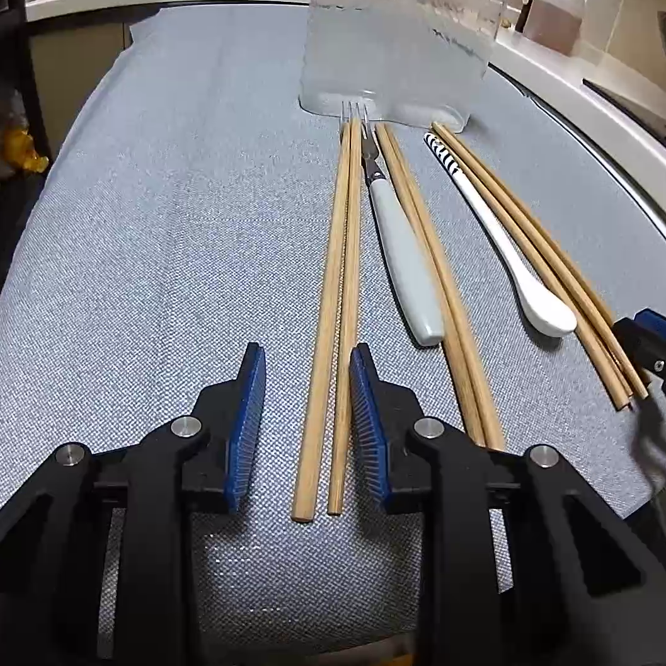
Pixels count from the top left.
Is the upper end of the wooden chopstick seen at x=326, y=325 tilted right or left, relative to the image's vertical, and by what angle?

right by 7°

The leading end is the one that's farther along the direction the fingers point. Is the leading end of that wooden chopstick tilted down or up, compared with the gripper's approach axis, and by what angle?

up by 30°

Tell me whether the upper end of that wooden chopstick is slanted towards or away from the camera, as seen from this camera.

away from the camera

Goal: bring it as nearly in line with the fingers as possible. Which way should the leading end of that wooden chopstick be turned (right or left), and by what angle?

turn it left by 8°

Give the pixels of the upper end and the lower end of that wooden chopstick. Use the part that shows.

x=347, y=127 and x=301, y=521

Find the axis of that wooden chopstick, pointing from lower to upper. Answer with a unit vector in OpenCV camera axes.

[0.08, -0.83, 0.55]

